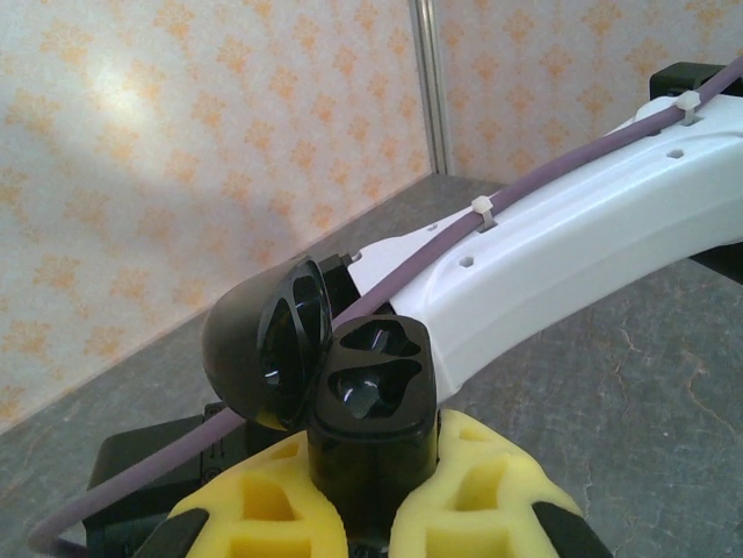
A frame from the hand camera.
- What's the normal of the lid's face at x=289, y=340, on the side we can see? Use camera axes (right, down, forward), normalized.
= [0.95, -0.25, -0.18]
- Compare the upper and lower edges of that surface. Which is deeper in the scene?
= upper
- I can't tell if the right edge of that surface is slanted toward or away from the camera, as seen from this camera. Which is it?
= away
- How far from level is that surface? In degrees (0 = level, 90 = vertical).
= 83°
